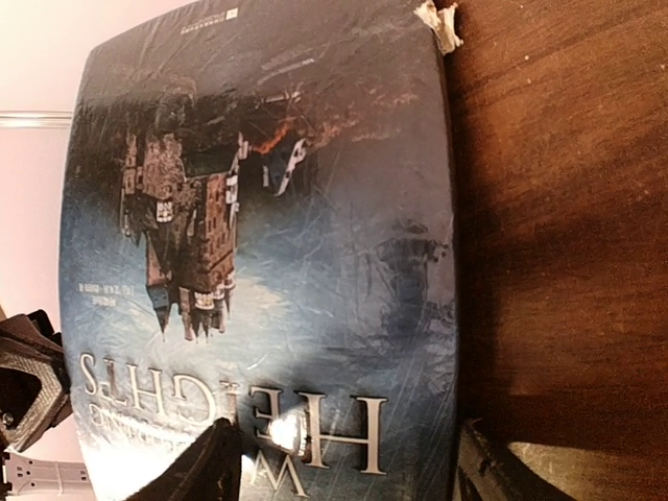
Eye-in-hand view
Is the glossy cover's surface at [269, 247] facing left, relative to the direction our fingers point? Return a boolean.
true
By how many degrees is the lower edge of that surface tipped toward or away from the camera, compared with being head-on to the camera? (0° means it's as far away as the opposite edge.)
4° toward
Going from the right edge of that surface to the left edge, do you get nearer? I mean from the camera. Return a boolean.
false
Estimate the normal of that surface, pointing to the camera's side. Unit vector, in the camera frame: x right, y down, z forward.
(-0.23, -0.05, -0.97)
